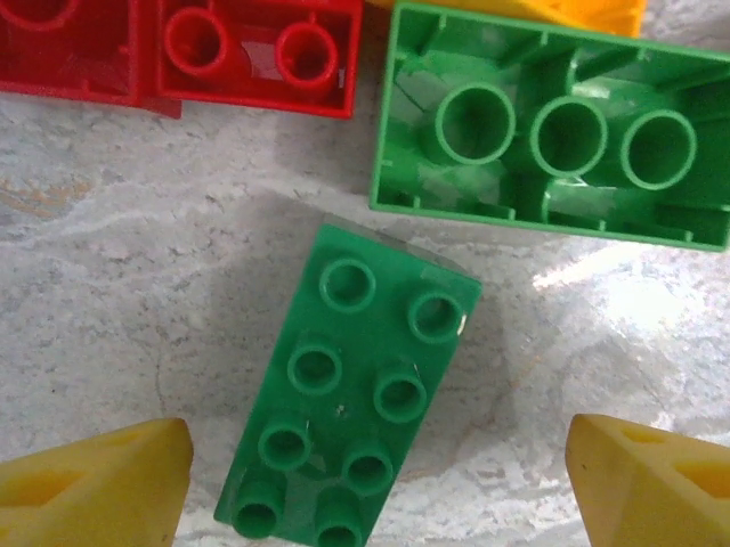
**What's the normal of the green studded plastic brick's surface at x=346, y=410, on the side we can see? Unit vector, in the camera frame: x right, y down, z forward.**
x=0.04, y=0.23, z=-0.97

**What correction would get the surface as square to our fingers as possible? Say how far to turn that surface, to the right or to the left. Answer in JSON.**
{"turn": "left", "degrees": 4}

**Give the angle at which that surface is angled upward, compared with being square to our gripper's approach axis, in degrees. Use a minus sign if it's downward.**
12

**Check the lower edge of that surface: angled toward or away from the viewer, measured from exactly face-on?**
Away

